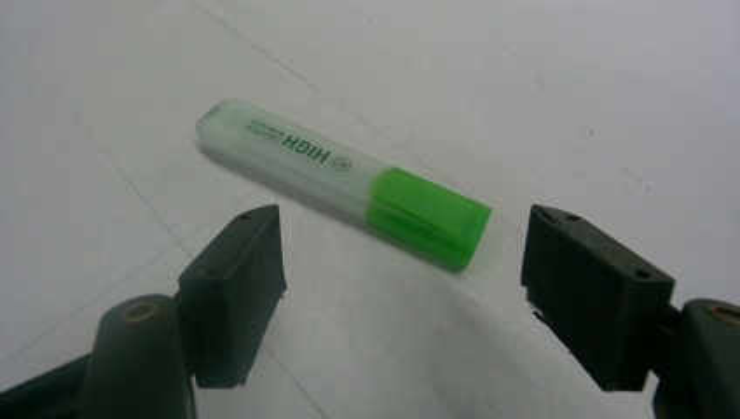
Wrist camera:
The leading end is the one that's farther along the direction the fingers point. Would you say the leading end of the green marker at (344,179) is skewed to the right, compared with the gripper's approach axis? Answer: No
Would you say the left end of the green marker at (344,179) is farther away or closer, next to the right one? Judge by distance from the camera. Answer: Farther away
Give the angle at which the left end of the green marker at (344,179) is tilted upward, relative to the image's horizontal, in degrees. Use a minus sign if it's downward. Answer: 25
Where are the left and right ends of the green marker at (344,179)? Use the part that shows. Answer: (201,113) and (478,241)
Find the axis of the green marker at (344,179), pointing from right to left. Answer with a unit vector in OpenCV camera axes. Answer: (-0.88, -0.42, 0.22)
